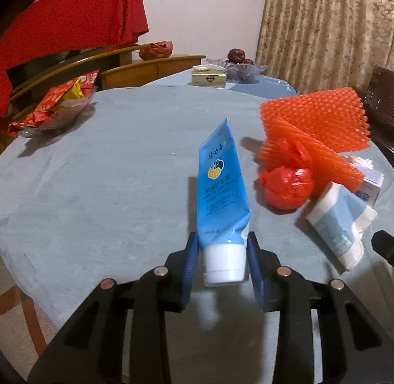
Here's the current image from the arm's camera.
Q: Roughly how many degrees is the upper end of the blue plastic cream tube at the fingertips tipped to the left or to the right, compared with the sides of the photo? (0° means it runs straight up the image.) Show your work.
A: Ends: upper (216, 120); lower (225, 285)
Result: 3 degrees to the left
